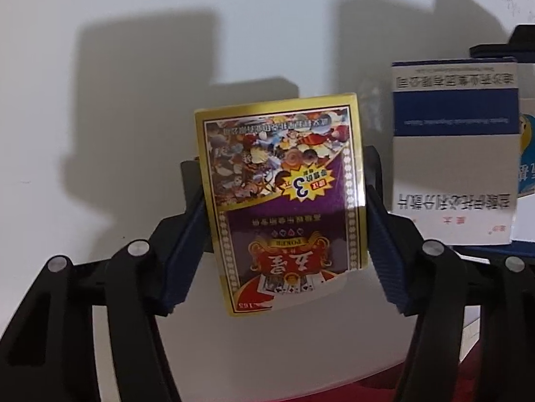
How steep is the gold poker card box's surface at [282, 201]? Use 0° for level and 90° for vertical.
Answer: 1 deg
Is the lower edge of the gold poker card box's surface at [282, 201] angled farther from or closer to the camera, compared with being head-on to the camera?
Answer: farther
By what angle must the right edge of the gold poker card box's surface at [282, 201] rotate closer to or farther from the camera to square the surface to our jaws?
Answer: turn it farther from the camera by 1 deg
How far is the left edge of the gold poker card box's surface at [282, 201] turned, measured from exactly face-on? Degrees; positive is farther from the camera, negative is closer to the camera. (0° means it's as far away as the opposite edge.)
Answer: 1
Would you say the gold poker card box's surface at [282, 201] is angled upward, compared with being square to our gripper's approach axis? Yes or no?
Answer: yes
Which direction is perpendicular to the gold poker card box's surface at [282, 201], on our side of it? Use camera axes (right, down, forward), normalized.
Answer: (-0.06, 0.24, -0.97)
